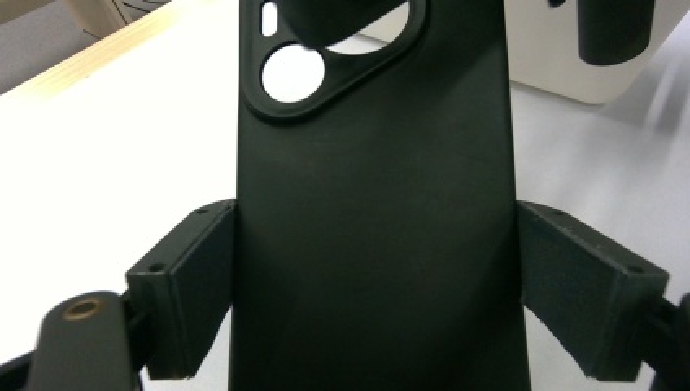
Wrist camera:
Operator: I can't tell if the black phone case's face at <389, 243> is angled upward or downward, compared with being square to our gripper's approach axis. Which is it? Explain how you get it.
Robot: Normal (right, down, forward): x=-0.04, y=-0.04, z=-1.00
Fingers: x=0.00, y=-0.30, z=0.95
Result: Upward
